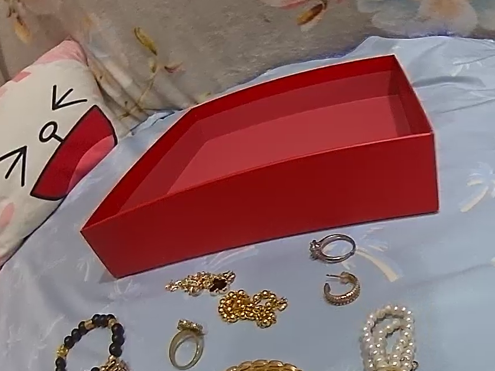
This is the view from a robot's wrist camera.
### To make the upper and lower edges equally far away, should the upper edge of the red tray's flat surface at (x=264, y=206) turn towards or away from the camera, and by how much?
turn it 34 degrees away from the camera

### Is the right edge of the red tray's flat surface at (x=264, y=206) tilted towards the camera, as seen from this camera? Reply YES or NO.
YES

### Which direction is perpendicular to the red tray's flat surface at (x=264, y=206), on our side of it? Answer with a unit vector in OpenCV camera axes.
[-0.22, 0.50, -0.84]

